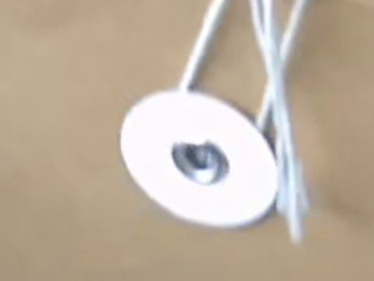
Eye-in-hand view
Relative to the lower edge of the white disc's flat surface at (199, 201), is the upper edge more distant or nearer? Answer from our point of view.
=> nearer
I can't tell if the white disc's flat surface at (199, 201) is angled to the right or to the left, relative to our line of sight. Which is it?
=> left
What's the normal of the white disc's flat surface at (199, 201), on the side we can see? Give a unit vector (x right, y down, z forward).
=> (-0.32, 0.70, -0.64)
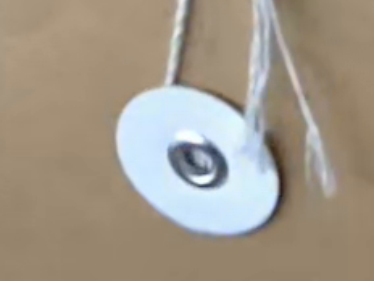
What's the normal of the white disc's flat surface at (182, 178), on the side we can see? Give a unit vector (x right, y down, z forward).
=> (-0.53, 0.52, -0.67)
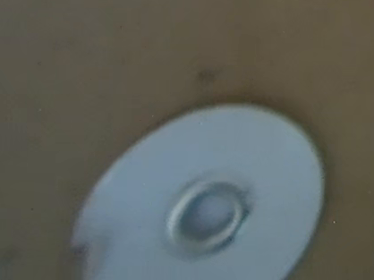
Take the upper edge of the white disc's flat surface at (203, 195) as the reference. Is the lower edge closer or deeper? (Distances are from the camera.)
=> deeper
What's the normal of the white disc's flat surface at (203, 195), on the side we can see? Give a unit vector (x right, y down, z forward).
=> (-0.26, 0.41, -0.87)
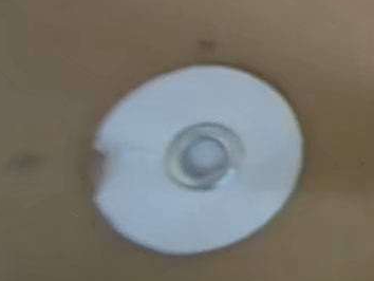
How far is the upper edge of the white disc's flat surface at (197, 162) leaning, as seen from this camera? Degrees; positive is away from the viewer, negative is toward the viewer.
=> -2
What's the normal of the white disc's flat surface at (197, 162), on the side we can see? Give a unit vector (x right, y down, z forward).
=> (-0.11, 0.02, -0.99)
